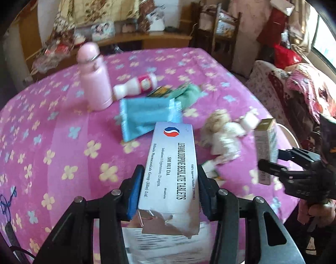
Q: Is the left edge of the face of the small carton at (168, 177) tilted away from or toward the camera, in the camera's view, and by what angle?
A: 0 degrees
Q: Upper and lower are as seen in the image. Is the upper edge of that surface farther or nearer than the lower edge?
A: farther
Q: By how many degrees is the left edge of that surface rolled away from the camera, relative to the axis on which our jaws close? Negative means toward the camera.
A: 1
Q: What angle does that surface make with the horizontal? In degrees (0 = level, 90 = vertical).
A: 17 degrees
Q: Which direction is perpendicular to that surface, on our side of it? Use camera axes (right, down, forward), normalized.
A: (0.00, -0.79, -0.61)
